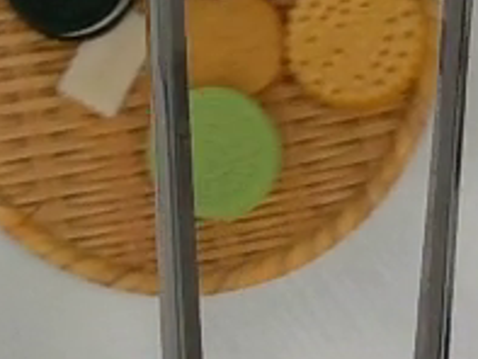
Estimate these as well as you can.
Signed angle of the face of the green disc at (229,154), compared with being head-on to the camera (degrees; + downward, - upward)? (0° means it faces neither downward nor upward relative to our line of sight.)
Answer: -3
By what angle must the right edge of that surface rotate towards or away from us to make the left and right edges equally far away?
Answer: Turn it away from us by 7 degrees.
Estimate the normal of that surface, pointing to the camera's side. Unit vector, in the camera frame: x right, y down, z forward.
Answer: [-0.11, -0.02, -0.99]
